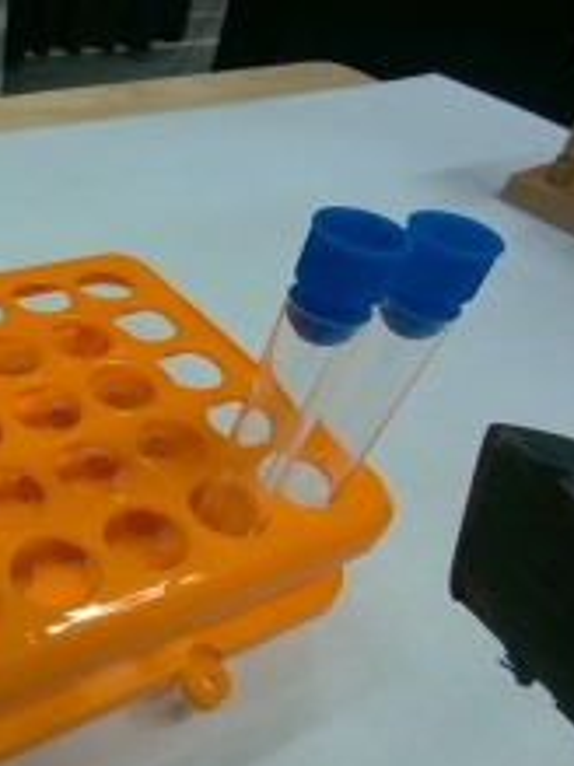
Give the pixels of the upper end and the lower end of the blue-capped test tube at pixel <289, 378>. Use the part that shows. <373, 216> and <211, 528>
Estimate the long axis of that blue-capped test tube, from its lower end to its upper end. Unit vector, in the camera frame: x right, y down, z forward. (0.34, -0.69, -0.64)
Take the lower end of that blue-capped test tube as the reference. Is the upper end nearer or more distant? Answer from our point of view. nearer
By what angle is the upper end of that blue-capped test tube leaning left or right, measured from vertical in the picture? 27 deg right
